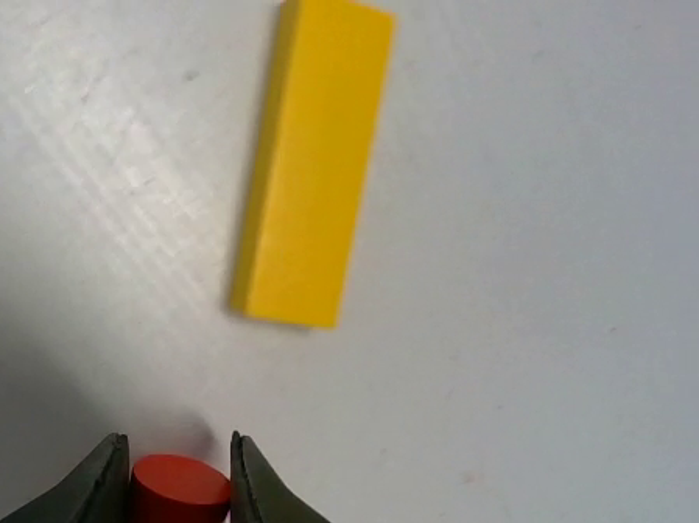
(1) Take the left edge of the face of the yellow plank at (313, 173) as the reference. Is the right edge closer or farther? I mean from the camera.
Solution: Farther.
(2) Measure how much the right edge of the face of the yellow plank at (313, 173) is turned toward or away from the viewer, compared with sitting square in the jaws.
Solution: 14° away.
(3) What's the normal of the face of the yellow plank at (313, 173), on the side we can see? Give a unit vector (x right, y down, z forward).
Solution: [0.46, 0.03, -0.89]
